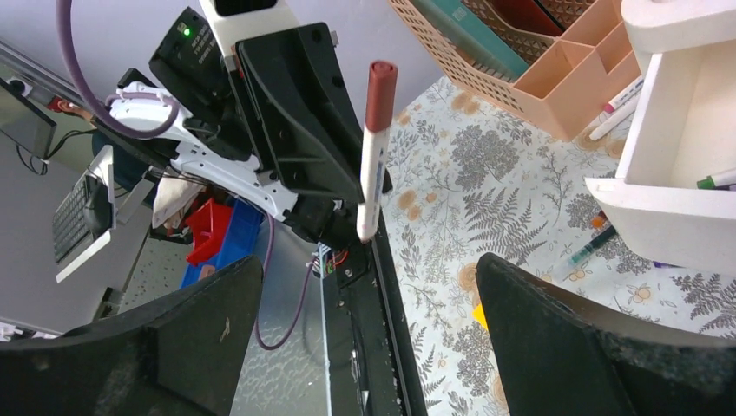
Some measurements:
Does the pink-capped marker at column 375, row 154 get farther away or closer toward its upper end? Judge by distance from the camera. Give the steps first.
Ends: upper column 383, row 61; lower column 366, row 242
Axis, lower to upper (right, down, forward): (0.06, -0.66, -0.75)
Result: closer
